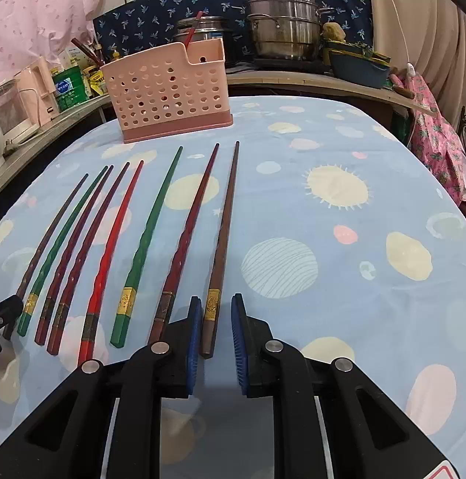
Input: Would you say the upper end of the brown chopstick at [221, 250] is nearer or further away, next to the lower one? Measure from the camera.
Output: further away
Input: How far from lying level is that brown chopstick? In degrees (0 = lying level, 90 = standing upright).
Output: 0 degrees
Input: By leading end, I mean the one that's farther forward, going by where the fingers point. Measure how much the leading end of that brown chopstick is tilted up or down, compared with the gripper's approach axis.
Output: up by 36 degrees
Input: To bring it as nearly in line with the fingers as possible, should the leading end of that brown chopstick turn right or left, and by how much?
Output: turn it left by 9 degrees
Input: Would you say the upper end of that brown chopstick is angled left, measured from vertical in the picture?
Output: no
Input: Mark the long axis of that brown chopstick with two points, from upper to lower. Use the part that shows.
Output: [237, 141] and [204, 358]
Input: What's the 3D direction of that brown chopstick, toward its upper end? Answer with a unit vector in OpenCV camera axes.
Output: [0.08, -0.74, 0.66]
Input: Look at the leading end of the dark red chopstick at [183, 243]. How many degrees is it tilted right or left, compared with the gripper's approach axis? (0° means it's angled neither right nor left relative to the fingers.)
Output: right by 11 degrees
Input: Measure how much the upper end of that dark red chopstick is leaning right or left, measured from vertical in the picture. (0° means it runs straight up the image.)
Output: right by 17 degrees
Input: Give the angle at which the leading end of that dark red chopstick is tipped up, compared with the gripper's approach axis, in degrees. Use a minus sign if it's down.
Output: 36
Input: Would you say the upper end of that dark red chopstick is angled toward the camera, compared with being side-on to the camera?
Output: no
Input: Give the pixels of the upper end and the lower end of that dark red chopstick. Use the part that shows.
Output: [217, 143] and [154, 345]
